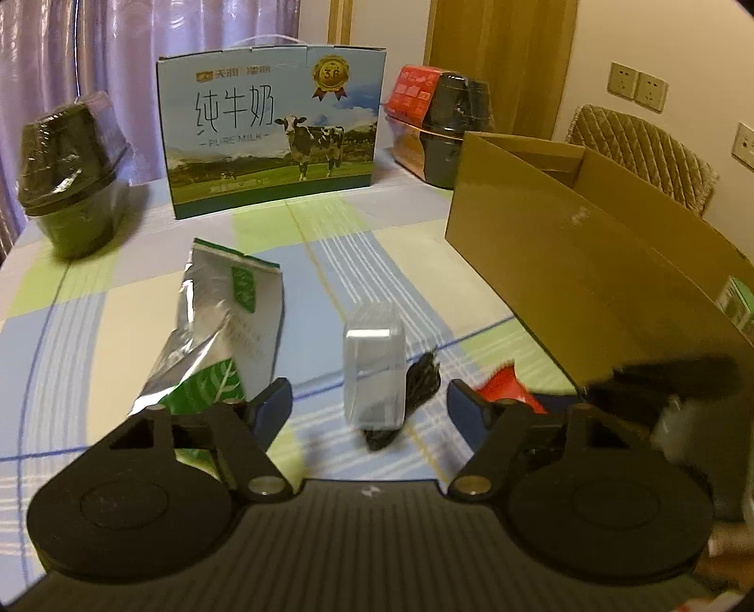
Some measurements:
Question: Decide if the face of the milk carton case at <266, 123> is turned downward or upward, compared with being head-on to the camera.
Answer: Downward

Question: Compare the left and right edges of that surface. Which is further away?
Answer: The right edge

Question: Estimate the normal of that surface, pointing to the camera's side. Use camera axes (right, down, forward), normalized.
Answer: (0.47, 0.62, -0.63)

